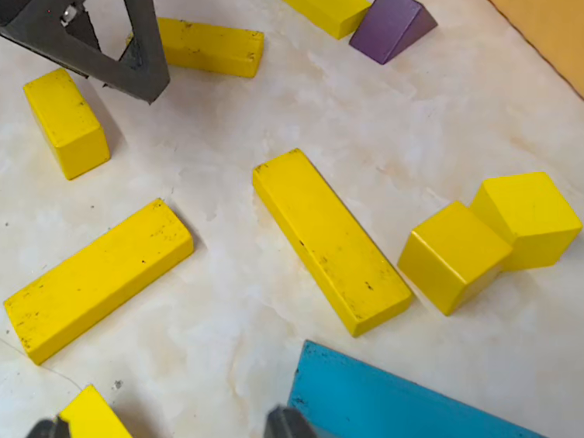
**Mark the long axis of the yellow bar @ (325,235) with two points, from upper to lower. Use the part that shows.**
(269,157) and (386,321)

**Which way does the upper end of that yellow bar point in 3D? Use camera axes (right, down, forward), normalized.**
x=-0.52, y=-0.73, z=0.44

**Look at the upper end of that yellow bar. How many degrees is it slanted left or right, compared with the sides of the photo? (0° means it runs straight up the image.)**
left by 35°

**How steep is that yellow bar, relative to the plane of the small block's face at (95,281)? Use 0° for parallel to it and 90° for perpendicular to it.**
0°

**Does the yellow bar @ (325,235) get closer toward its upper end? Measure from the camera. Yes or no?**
no

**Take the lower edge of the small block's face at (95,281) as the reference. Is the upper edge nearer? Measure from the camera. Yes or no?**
no

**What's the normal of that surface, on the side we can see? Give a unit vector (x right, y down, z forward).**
x=0.09, y=-0.55, z=-0.83

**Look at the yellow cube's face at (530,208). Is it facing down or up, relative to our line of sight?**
up

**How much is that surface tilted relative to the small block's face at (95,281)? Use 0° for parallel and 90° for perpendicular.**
1°

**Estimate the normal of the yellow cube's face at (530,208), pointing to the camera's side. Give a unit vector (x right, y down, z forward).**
x=0.07, y=-0.55, z=-0.83

